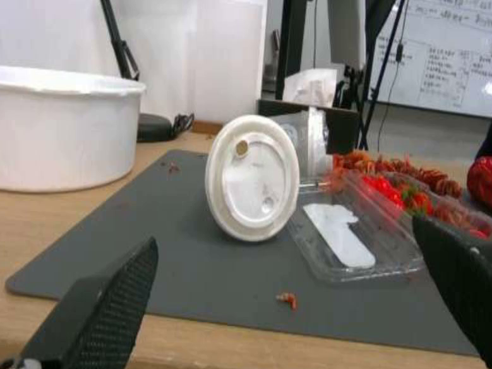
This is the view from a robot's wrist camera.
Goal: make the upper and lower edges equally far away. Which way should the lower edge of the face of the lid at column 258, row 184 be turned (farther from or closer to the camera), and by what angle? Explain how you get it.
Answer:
Normal (right, down, forward): [0.17, 0.07, -0.98]
Result: Turn it closer to the camera by 4°.
